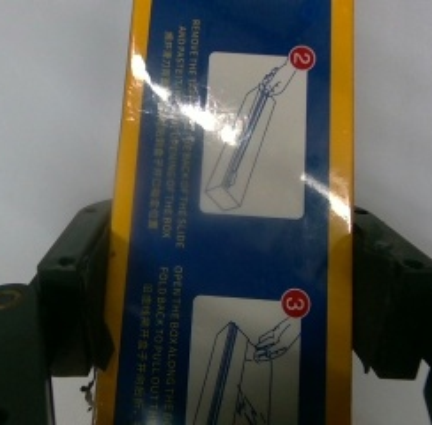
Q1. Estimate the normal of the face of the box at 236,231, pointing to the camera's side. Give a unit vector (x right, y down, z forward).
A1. x=0.07, y=-0.12, z=-0.99

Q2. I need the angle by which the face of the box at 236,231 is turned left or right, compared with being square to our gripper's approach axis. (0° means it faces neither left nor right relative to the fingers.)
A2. left by 2 deg

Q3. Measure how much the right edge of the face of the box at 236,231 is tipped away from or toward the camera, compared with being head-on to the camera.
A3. away by 7 deg

